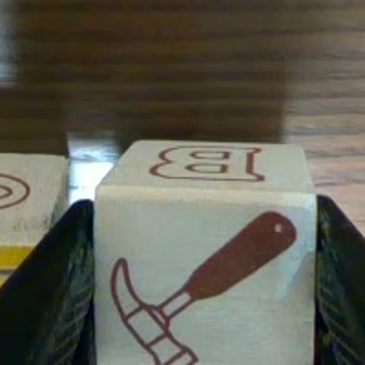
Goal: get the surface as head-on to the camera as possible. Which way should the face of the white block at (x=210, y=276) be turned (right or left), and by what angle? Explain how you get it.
Normal (right, down, forward): [-0.04, 0.31, -0.95]
Result: 0 deg

